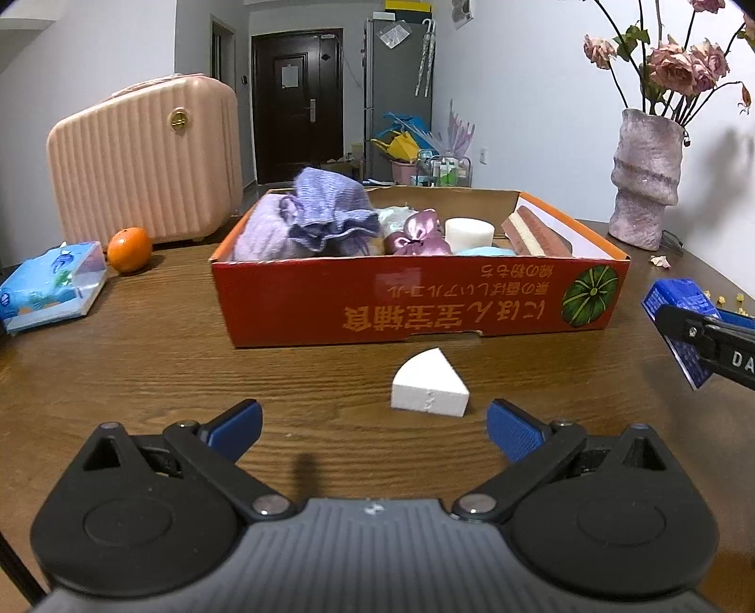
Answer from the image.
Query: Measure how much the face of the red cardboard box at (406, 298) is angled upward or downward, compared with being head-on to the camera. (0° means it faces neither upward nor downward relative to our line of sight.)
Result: 33° downward
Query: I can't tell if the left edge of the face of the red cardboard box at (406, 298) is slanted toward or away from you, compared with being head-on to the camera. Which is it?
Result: toward me
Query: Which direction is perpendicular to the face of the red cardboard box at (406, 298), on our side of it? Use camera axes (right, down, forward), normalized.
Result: (0.09, 0.56, -0.82)
